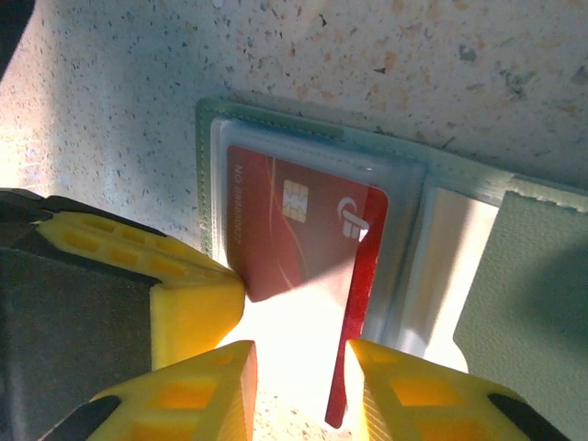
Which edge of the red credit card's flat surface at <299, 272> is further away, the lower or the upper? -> the lower edge
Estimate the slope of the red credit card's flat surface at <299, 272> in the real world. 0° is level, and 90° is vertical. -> 1 degree
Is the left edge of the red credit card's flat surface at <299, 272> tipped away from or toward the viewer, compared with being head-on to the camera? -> away from the viewer
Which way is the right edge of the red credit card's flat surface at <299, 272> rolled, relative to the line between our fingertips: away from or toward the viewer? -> toward the viewer
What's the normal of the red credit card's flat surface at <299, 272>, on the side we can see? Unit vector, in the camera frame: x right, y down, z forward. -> (-0.62, 0.30, -0.72)
